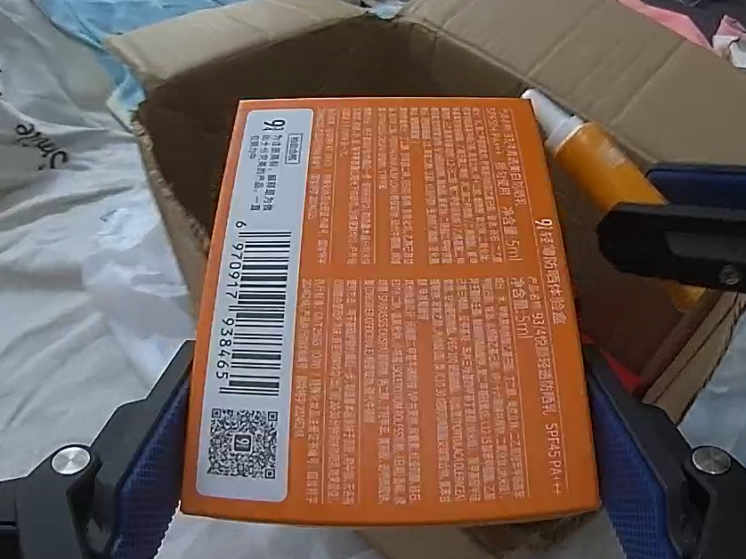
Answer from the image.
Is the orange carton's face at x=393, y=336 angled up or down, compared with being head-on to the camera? up
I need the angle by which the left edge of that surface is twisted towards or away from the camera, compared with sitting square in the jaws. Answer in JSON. {"direction": "none", "degrees": 0}
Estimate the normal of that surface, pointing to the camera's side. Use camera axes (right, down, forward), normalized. (-0.01, -0.44, -0.90)
